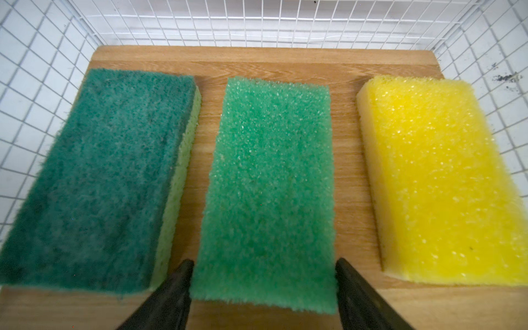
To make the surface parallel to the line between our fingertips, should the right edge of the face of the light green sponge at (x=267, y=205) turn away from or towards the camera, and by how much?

turn it towards the camera by 2°

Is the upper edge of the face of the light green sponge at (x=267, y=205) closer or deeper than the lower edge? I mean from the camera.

deeper

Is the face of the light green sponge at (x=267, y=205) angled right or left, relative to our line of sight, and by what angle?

right by 3°

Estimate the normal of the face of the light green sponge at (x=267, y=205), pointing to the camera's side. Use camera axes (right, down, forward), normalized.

[0.04, -0.35, -0.94]

